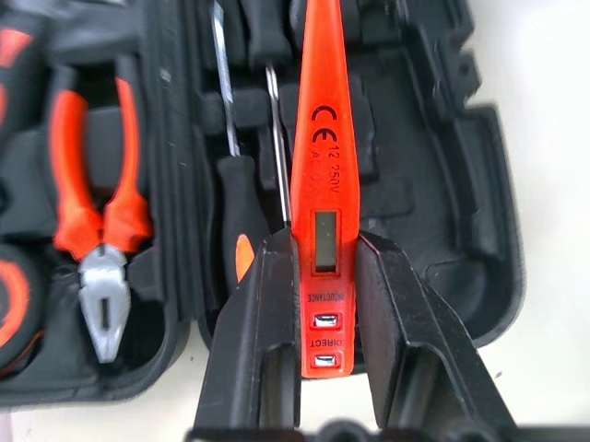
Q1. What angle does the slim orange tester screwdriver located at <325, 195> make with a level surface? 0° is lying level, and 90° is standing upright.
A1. 24 deg

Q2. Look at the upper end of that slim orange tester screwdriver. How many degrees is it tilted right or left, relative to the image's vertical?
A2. Left by 1 deg

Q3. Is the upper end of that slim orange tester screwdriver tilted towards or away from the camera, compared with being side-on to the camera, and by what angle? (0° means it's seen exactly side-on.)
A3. Towards the camera by 13 deg

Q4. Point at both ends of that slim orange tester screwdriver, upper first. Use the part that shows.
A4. <322, 0> and <327, 377>

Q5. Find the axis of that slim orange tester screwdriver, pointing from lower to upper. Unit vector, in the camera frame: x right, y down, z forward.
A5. (-0.03, -0.97, -0.24)

